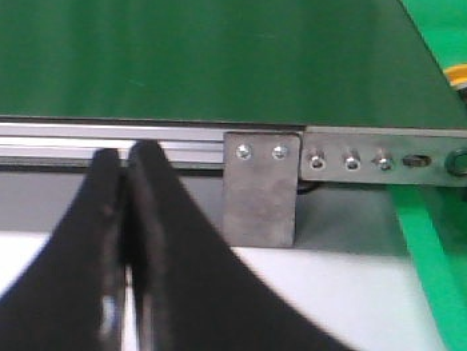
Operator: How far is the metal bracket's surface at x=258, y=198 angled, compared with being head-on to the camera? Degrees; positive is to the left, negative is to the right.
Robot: -2
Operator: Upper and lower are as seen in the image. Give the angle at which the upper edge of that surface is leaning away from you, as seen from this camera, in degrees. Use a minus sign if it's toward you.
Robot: -43
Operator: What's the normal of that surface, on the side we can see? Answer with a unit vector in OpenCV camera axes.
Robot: [0.00, 0.66, -0.75]
